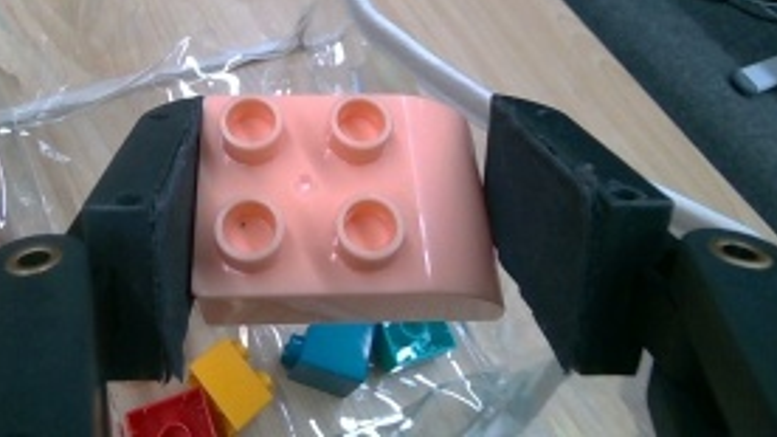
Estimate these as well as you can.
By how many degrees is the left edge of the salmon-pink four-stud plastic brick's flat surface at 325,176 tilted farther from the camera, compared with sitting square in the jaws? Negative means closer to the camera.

0

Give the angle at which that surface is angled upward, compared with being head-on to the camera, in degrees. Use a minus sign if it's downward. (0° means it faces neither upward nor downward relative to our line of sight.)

28

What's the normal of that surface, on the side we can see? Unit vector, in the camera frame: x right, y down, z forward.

[0.14, -0.42, -0.90]

